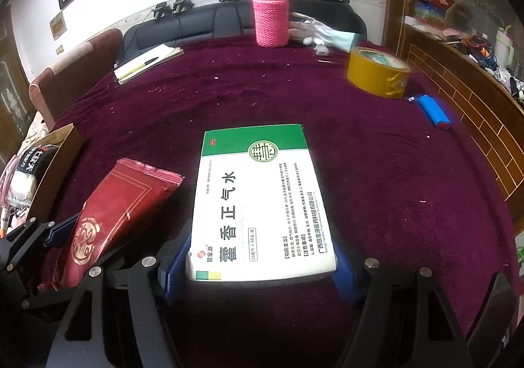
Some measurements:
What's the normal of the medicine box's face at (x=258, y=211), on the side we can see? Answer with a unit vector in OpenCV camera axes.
[-0.03, -0.55, -0.84]
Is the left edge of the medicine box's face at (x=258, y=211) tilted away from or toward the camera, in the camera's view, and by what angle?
away by 3°
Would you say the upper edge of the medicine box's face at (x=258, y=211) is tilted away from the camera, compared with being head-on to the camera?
yes
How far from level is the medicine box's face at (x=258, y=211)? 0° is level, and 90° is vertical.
2°
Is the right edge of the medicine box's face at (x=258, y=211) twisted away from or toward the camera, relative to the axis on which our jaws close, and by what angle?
toward by 2°
